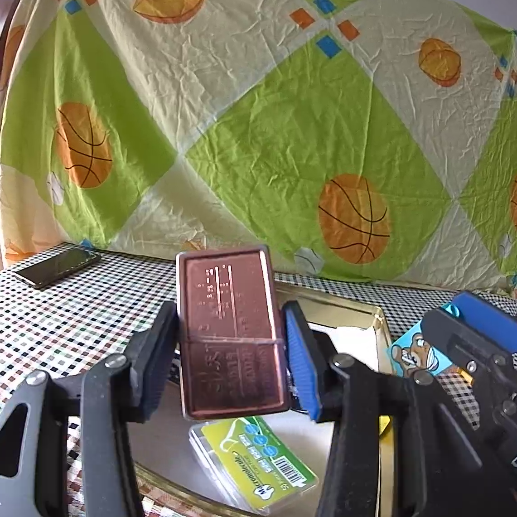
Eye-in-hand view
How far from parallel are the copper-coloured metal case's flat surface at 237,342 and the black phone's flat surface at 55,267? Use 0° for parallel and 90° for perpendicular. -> 47 deg
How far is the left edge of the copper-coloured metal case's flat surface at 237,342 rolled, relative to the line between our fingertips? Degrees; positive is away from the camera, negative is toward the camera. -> 2
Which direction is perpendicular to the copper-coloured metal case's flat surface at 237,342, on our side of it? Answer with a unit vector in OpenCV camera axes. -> (0.07, -0.40, -0.91)
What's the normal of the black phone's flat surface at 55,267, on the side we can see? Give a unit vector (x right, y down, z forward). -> (0.13, -0.94, -0.33)
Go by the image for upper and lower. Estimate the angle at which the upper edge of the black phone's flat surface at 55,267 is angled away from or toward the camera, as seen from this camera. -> away by 68 deg
